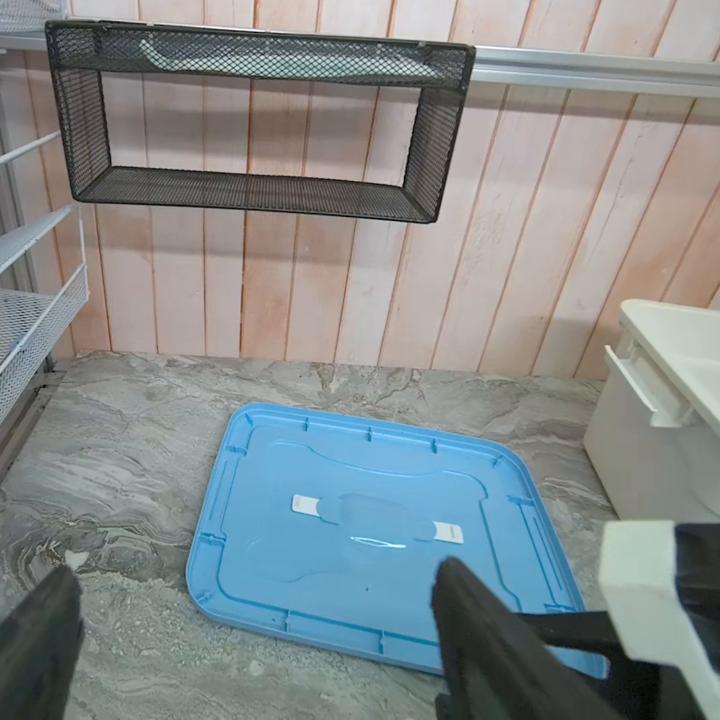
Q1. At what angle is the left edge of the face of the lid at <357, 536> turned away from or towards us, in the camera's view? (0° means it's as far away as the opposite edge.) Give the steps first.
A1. Normal (right, down, forward): (0.17, -0.81, -0.56)
Result: towards us by 13°

